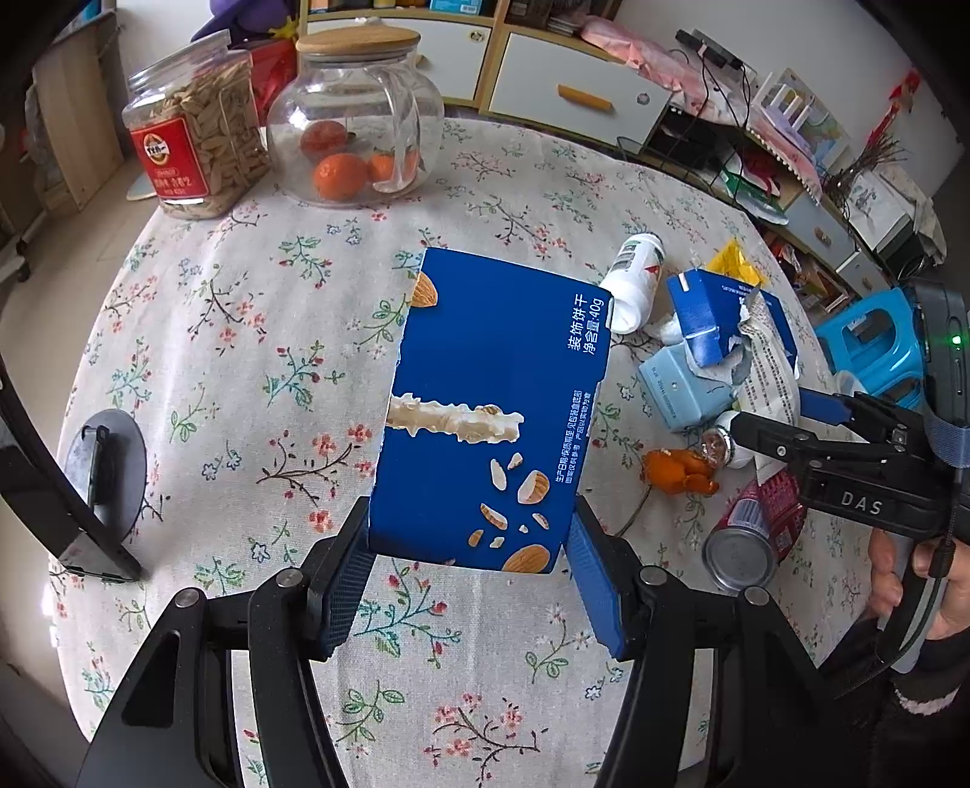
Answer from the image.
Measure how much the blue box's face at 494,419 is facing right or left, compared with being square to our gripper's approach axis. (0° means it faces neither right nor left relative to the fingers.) 3° right.
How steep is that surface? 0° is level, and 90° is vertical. 29°.
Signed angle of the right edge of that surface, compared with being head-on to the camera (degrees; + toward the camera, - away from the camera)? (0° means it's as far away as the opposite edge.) -7
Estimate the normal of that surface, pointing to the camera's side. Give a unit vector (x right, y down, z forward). (0.10, 0.05, -0.99)
